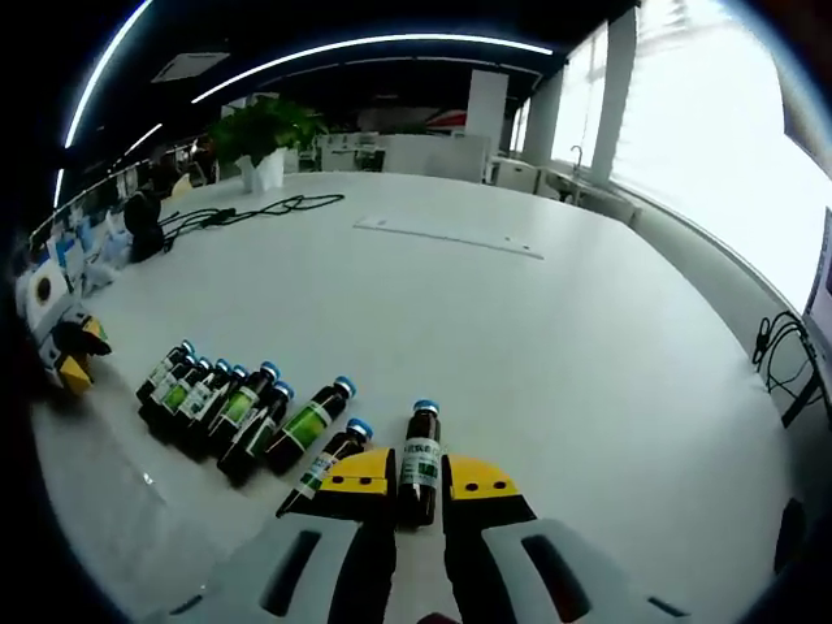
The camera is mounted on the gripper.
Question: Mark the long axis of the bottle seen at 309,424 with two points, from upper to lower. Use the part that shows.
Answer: 350,381 and 268,466

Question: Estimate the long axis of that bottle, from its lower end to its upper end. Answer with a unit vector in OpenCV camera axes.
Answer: (0.49, -0.49, 0.72)

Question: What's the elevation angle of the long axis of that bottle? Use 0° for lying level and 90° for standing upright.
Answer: 1°.

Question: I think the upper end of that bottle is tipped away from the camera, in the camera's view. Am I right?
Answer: Yes.

